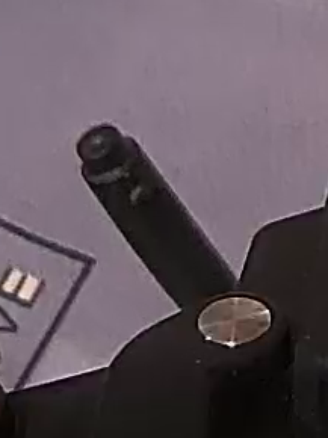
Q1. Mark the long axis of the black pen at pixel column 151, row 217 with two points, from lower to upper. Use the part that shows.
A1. column 218, row 304 and column 87, row 128

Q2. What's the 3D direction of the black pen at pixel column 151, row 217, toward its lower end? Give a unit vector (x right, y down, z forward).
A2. (0.49, 0.67, 0.56)

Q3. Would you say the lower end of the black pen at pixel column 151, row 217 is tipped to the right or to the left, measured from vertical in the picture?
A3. right

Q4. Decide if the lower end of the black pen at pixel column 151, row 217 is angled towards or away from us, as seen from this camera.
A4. away

